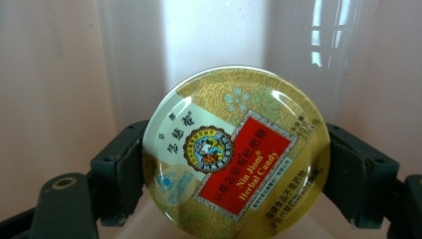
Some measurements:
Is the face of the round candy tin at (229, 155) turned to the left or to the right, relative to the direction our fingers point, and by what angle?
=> 0 degrees
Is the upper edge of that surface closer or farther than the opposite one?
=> closer
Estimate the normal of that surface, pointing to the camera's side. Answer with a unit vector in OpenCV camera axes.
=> (0.01, 0.23, -0.97)
